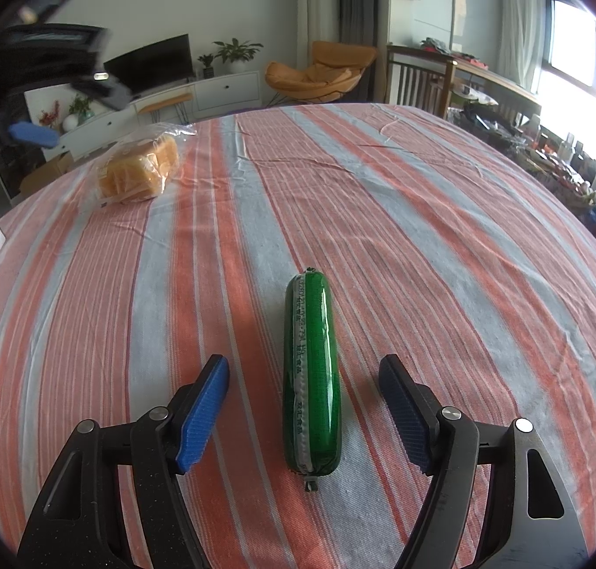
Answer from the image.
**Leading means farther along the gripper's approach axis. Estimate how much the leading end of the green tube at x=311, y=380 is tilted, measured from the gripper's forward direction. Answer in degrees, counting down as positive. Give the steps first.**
Ends: upper x=305, y=268; lower x=315, y=490
Axis, lower to upper (right, down, forward): (-0.02, -0.79, 0.61)
Fingers: (0.01, -0.24, 0.97)
Result: -39

